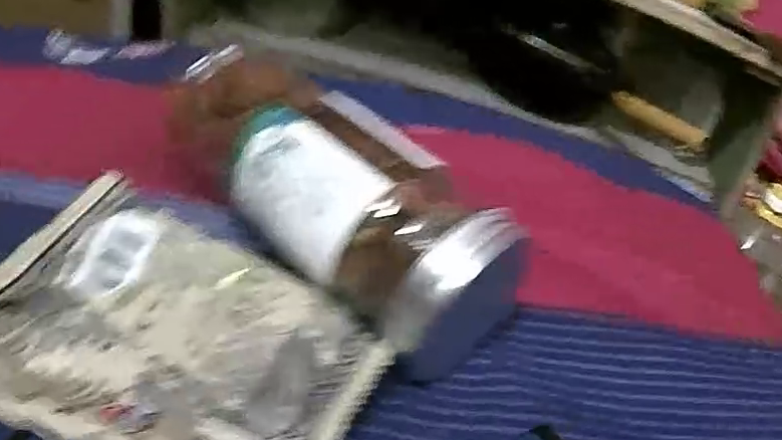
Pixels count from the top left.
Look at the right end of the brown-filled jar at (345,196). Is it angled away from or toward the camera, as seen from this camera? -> Toward the camera.
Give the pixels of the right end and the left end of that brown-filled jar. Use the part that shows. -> (494,331) and (192,65)
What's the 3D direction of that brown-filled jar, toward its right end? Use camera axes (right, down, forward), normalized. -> x=0.66, y=0.58, z=-0.47
